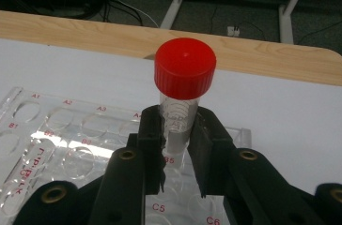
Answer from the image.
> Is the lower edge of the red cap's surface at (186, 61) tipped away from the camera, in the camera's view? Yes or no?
no
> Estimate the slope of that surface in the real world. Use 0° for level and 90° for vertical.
4 deg
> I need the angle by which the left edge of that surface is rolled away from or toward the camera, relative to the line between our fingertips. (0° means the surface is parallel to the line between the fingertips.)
away by 3 deg
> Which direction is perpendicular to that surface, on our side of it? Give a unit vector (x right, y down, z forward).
(0.02, -0.52, -0.85)
